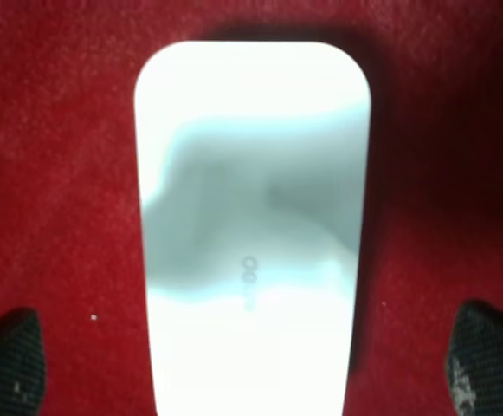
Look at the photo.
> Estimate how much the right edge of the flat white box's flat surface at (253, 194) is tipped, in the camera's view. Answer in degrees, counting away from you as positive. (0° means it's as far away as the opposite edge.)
-1
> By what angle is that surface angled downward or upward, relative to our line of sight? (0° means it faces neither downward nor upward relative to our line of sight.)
down by 17 degrees
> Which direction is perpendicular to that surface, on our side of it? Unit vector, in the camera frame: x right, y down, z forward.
[-0.02, 0.32, -0.95]
